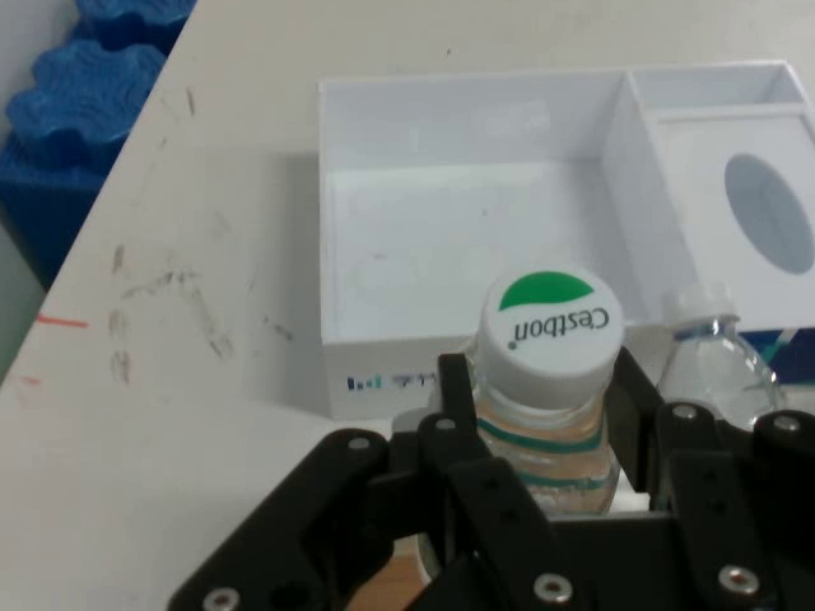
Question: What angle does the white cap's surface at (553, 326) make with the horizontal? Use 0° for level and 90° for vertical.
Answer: 7°

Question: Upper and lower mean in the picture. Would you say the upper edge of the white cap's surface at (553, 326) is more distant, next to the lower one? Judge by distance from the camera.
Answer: Yes

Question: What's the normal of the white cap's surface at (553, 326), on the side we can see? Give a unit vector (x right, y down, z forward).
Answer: [-0.08, -0.64, -0.77]

